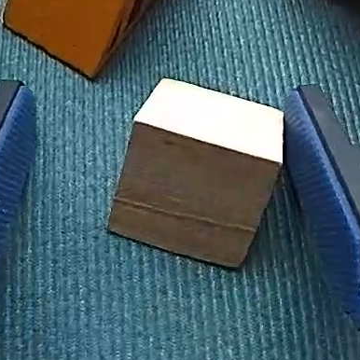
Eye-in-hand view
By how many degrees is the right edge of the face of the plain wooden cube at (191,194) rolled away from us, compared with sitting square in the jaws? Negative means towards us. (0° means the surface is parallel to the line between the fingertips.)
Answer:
-16
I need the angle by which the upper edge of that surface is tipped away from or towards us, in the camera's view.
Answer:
39 degrees towards us
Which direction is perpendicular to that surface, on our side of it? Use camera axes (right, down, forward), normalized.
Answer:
[-0.23, 0.59, -0.78]
